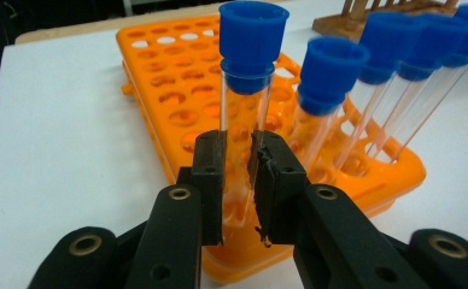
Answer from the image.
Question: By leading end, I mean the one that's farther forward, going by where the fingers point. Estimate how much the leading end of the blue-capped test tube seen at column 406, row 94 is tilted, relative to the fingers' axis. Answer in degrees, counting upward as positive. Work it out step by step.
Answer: Ends: lower column 372, row 158; upper column 451, row 16
Axis, upper to lower (right, down, forward): (0.07, 0.64, 0.77)
Fingers: (-0.08, -0.30, 0.95)
Result: -58

